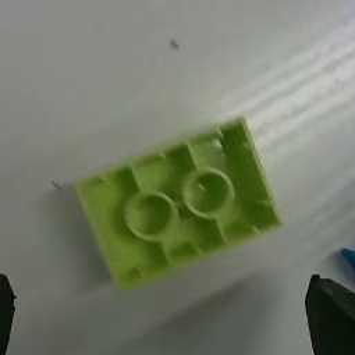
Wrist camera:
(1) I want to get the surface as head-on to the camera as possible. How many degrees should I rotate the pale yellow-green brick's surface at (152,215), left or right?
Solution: turn it left by 5 deg
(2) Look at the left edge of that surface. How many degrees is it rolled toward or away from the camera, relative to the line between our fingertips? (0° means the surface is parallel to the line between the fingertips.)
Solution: toward by 7 deg
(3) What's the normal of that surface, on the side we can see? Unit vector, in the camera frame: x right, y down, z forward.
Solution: (0.12, 0.04, -0.99)
